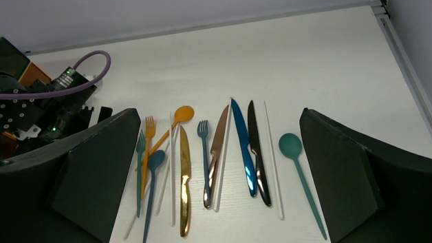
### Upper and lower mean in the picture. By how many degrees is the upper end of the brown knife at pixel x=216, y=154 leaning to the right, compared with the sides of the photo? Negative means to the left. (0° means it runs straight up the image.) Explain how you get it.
Ends: upper x=225, y=104; lower x=206, y=208
Result: 10

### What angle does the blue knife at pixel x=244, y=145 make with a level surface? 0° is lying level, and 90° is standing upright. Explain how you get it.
Ends: lower x=255, y=196; upper x=234, y=98
Axis, upper to lower (right, down, forward): (0.13, 0.84, -0.52)
Up: (-0.23, -0.48, -0.84)
Result: 0 degrees

